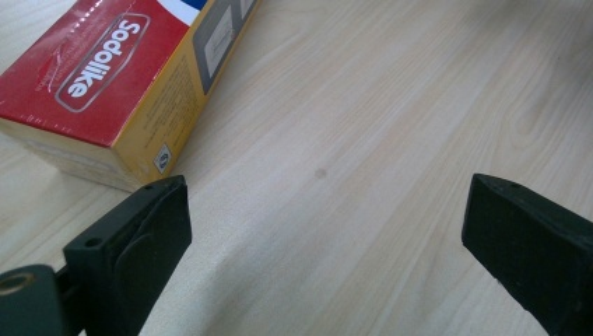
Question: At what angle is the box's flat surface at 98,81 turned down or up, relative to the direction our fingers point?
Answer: up by 43 deg

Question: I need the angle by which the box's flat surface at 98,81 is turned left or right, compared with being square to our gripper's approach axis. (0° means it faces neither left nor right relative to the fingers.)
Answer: right by 11 deg

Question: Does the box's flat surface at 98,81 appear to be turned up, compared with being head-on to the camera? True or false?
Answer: true

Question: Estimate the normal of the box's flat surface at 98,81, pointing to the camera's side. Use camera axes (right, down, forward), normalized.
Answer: x=0.14, y=-0.41, z=-0.90

